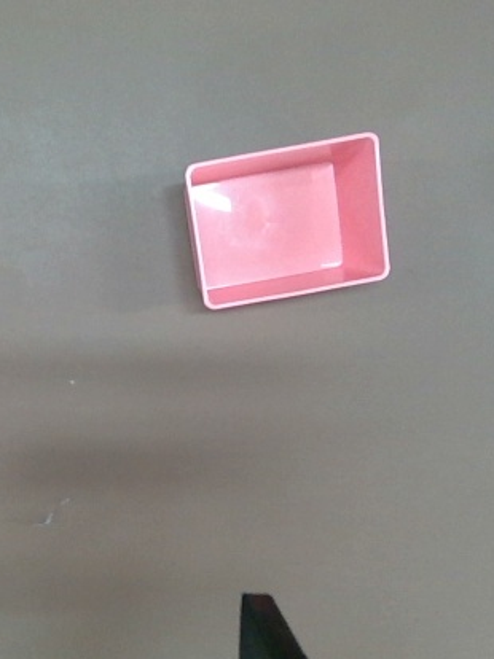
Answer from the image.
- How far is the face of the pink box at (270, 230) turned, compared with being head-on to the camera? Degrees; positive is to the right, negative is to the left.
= 15
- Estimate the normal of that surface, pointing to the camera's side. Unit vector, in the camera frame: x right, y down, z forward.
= (0.23, 0.12, -0.96)
